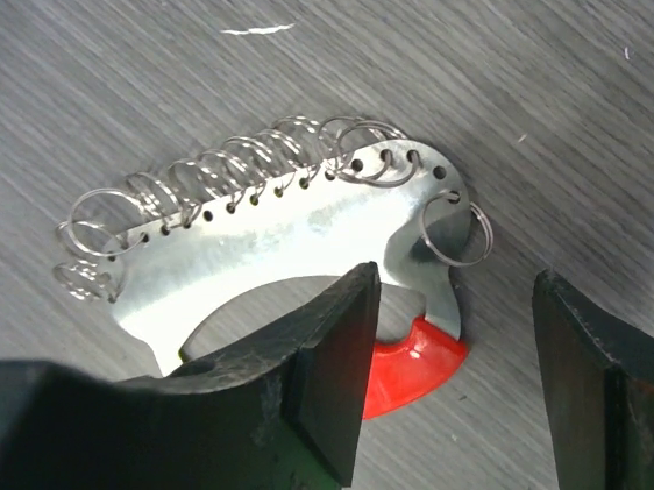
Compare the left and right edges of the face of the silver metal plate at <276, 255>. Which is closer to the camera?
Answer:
The right edge
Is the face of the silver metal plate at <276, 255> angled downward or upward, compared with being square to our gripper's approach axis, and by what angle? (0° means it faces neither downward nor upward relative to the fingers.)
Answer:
37 degrees upward
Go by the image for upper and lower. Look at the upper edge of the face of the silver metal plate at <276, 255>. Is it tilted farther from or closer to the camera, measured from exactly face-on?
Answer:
Closer to the camera
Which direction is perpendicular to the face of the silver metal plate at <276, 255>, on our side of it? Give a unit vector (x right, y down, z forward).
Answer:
(-0.46, 0.27, -0.85)
